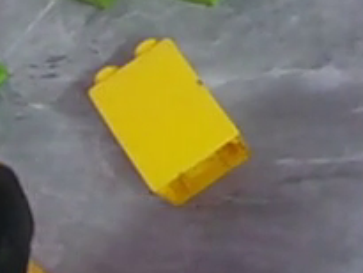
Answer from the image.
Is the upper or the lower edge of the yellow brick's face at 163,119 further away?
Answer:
Upper.
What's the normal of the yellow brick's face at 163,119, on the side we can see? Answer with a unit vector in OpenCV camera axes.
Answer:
x=-0.21, y=-0.20, z=-0.96
